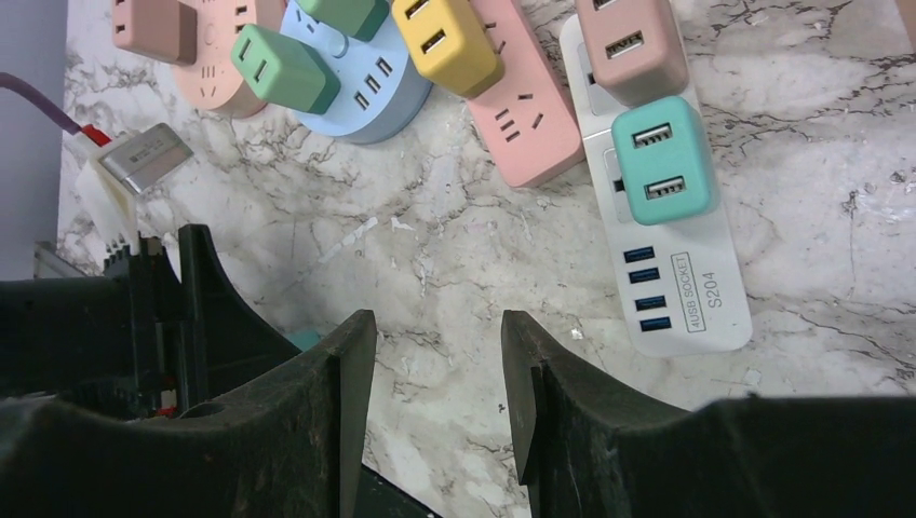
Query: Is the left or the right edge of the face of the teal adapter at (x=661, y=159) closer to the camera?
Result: Right
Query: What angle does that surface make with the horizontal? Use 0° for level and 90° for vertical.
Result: 4°
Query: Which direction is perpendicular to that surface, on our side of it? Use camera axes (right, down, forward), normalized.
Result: (-0.55, 0.09, -0.83)
